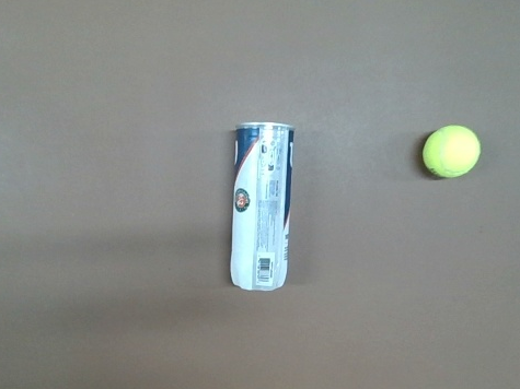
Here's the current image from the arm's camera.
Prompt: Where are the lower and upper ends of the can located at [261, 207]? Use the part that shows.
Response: [256, 289] and [266, 122]

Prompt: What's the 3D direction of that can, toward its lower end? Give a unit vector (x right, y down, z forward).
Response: (-0.06, 0.99, 0.09)

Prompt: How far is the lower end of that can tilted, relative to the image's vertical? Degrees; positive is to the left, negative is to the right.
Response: 3

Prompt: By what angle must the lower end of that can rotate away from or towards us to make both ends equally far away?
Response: turn it towards us by 7°

